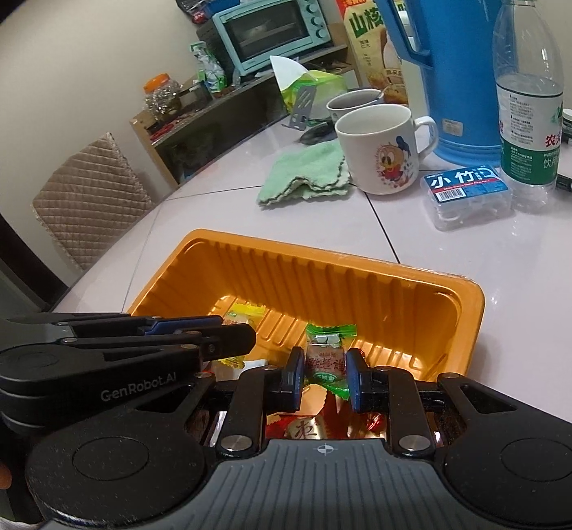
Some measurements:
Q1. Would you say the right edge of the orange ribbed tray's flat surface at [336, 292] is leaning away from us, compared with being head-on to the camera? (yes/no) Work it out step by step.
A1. Normal (right, down, forward): x=-0.59, y=0.55, z=-0.58
Result: No.

